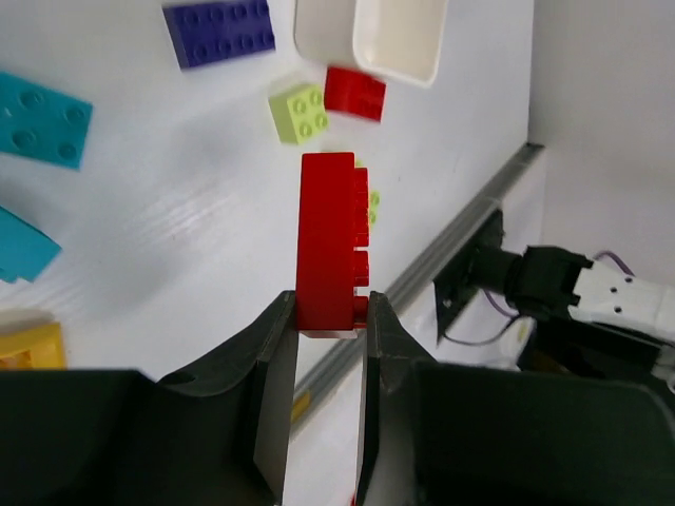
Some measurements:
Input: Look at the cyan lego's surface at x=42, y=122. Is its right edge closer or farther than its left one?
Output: farther
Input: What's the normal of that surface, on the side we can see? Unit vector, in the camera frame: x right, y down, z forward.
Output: [0.77, 0.25, -0.59]
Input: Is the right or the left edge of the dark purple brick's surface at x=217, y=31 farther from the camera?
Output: the right edge
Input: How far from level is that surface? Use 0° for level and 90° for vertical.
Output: 1 degree
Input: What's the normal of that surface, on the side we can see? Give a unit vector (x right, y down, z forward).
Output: [0.73, 0.27, -0.63]
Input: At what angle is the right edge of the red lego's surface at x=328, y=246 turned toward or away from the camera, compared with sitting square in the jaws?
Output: toward the camera by 4 degrees
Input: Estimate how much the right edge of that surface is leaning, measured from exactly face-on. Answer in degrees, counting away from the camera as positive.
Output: -6
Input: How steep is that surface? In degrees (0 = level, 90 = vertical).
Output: 61 degrees
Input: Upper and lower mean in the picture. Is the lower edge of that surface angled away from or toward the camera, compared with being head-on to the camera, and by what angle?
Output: toward the camera by 15 degrees
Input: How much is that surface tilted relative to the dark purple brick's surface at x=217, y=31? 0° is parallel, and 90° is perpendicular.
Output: 60 degrees
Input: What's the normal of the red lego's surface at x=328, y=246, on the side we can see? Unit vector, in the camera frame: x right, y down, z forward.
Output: [-0.08, -0.24, -0.97]
